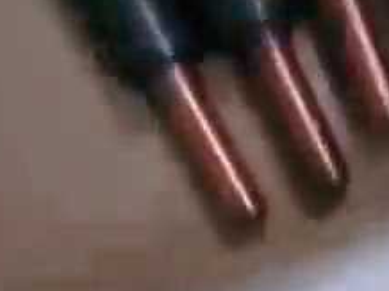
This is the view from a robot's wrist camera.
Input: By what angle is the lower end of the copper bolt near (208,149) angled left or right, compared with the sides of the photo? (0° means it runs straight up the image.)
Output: right by 29°
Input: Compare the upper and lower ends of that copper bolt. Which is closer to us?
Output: lower
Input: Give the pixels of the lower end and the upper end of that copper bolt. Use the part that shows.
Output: (250,224) and (164,69)
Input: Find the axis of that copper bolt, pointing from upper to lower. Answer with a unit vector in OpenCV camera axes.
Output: (0.44, 0.88, -0.19)
